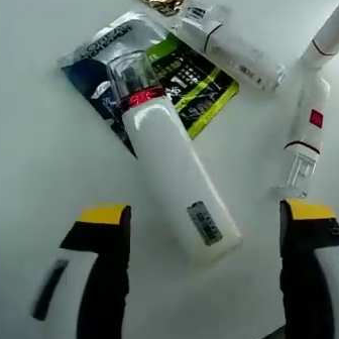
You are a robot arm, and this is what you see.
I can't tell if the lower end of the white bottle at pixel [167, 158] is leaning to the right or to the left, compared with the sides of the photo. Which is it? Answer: right
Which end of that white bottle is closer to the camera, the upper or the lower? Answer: lower
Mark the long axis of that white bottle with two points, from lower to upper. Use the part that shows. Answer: [218, 257] and [124, 54]
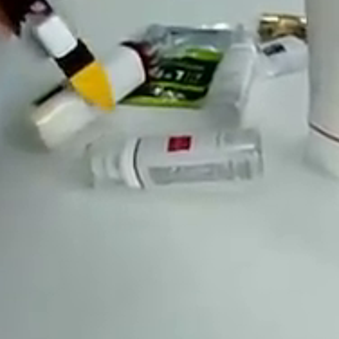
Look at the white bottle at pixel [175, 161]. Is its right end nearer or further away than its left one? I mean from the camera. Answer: nearer
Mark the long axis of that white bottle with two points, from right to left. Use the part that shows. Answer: [261, 154] and [88, 165]
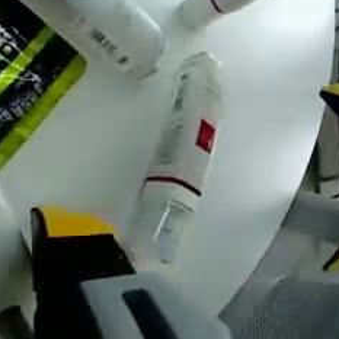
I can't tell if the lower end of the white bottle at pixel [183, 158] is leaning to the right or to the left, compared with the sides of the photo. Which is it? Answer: left
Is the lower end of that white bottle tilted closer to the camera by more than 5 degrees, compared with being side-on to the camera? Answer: yes
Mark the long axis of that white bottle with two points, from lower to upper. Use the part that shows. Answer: [145, 258] and [204, 52]
